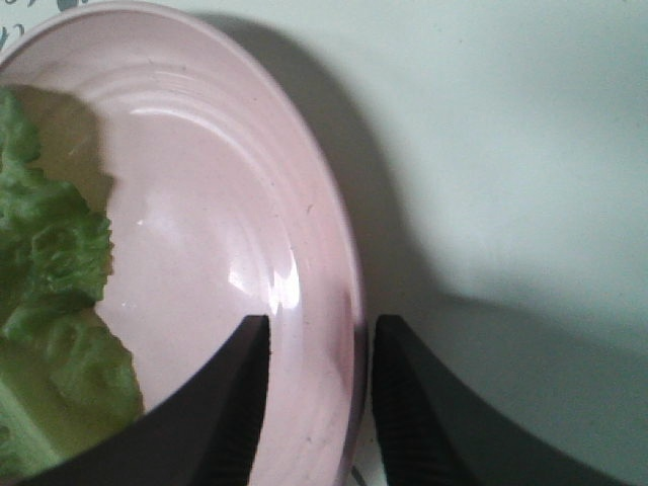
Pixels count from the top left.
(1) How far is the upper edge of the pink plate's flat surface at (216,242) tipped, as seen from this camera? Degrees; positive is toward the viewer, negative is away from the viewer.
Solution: 1
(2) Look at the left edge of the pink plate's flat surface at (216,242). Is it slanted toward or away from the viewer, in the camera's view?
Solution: away
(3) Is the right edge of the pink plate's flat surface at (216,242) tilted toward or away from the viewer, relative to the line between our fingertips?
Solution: toward
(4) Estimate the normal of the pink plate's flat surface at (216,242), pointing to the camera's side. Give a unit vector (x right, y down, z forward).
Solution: (-0.43, 0.01, -0.90)
